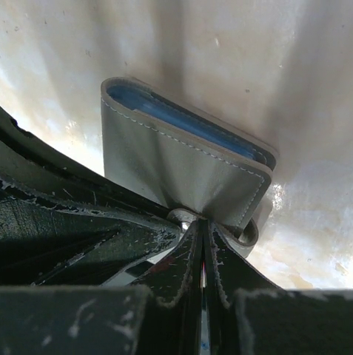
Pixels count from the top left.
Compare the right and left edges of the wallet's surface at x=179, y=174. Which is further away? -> left
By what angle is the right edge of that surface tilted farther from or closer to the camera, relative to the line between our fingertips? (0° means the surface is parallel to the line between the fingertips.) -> closer by 21 degrees
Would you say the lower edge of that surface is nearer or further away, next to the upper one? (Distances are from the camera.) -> further away
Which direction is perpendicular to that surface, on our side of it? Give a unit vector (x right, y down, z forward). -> (-0.44, 0.64, -0.64)
